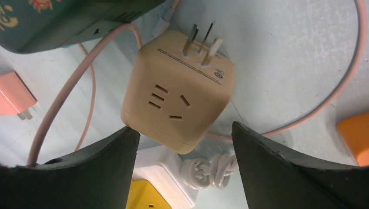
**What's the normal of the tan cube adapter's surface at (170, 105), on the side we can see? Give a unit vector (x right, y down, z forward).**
(-0.22, 0.47, -0.85)

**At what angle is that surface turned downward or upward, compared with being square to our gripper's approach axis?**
22 deg up

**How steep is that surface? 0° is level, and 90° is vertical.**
5 deg

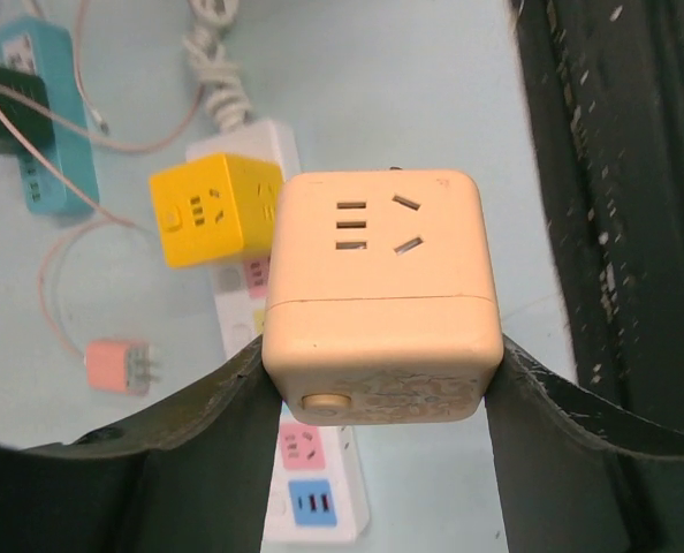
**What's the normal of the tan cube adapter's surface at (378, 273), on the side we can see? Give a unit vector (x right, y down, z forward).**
(-0.08, -0.49, -0.87)

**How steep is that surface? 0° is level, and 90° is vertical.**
39 deg

